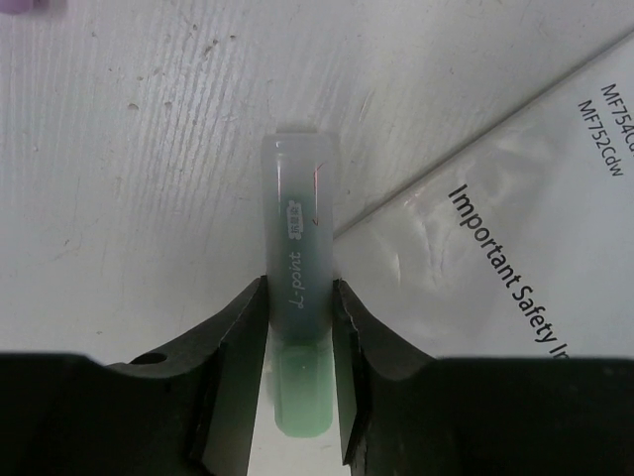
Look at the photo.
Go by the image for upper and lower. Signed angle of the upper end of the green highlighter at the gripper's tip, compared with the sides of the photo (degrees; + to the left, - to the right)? 0
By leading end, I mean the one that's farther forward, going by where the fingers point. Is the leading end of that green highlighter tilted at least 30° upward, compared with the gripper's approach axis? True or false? true
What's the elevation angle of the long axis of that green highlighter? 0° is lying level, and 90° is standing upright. 12°
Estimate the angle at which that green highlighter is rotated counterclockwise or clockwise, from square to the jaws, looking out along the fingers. CCW by 1°
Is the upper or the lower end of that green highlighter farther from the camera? lower
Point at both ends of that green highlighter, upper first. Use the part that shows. (298, 134) and (300, 437)
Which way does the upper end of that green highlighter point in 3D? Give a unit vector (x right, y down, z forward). (0.00, -0.99, -0.13)
